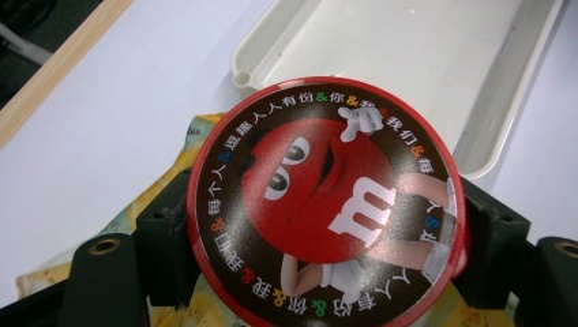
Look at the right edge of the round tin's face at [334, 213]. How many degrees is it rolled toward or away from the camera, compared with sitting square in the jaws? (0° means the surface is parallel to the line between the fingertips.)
toward by 3 degrees

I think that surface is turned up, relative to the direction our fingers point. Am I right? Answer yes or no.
yes

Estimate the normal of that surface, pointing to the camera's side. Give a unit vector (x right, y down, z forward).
(-0.05, -0.29, -0.96)

